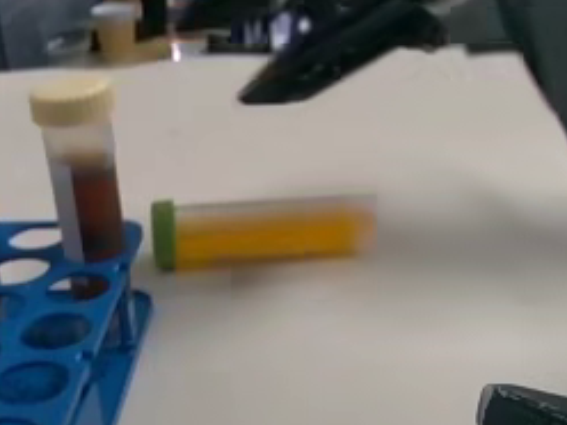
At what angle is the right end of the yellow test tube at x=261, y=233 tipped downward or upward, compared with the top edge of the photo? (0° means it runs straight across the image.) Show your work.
Ends: right x=374, y=227; left x=153, y=239
Result: 3 degrees up

